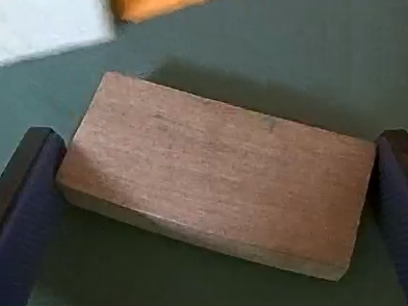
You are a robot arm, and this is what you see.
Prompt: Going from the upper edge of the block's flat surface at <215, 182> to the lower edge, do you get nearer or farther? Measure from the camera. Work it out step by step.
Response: Normal (right, down, forward): (-0.04, -0.32, -0.95)
Result: Nearer.

